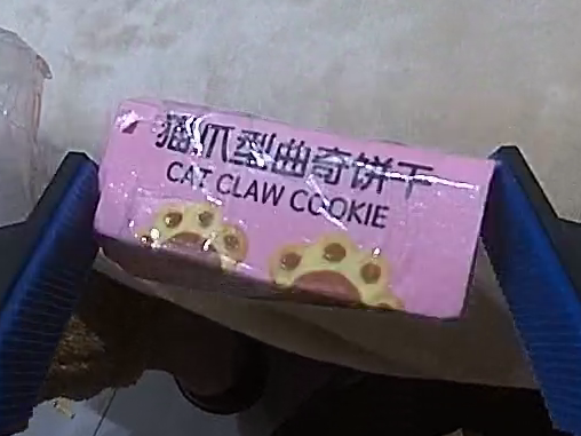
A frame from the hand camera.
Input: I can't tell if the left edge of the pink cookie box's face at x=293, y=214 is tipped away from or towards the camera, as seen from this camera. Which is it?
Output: away
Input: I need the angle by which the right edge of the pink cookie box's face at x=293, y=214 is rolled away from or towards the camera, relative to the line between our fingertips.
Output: 18° towards
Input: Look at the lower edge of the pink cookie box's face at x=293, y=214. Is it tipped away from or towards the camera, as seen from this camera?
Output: towards
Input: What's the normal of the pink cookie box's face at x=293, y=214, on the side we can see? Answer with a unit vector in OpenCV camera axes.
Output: (-0.30, -0.18, -0.94)
